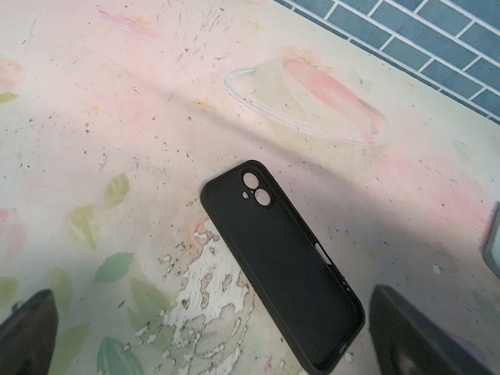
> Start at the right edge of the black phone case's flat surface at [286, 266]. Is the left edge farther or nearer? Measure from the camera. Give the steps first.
Normal (right, down, forward): x=0.45, y=-0.49, z=-0.74
Result: nearer
